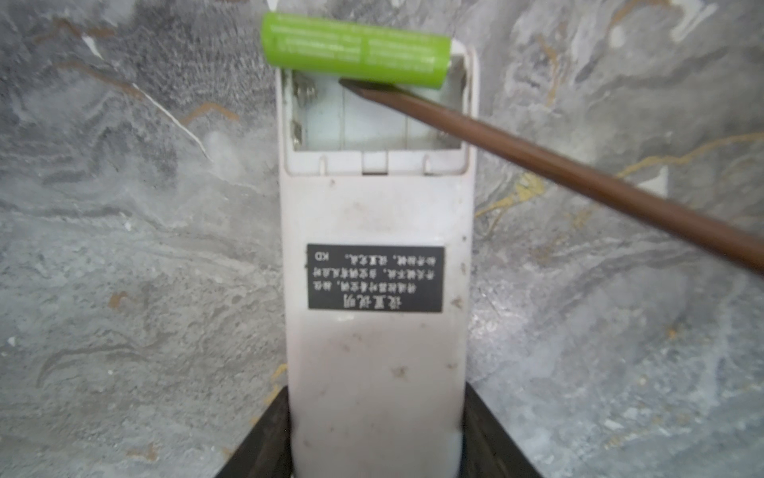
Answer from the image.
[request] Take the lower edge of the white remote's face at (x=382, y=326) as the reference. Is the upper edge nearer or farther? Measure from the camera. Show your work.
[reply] Normal (right, down, forward): x=-0.01, y=0.09, z=-1.00
Result: Nearer
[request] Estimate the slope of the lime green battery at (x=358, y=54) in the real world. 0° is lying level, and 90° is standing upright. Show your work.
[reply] Ends: right (x=447, y=71); left (x=260, y=36)
Axis, left to right (right, down, forward): x=0.99, y=0.15, z=0.06
Up: x=-0.04, y=0.14, z=-0.99
Result: 4°
